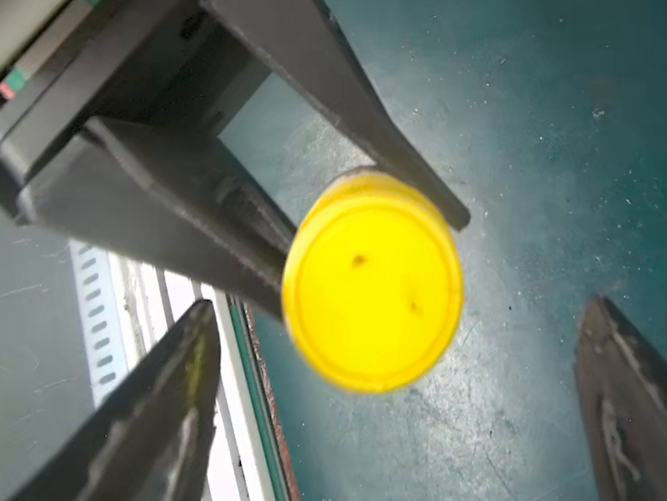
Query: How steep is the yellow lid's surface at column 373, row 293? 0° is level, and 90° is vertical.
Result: 27 deg
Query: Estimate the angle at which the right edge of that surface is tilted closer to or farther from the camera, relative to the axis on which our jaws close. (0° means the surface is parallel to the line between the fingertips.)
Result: farther by 3 deg
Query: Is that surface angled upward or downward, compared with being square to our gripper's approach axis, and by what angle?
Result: up by 33 deg
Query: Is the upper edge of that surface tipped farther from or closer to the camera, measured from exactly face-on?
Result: closer
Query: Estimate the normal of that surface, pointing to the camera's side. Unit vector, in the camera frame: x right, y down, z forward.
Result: [-0.05, 0.26, -0.96]
